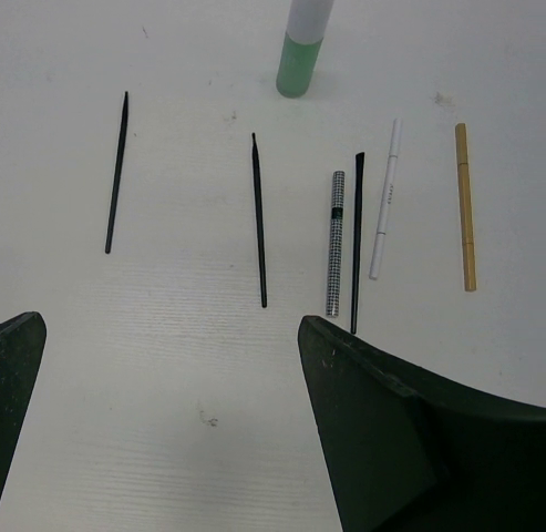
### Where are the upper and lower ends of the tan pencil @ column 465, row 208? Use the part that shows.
column 459, row 123 and column 471, row 291

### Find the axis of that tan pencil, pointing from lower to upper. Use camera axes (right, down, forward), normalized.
x=0.04, y=-0.97, z=0.25

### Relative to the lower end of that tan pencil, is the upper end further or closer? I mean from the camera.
further

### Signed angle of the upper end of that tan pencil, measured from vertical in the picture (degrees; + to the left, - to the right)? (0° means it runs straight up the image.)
4

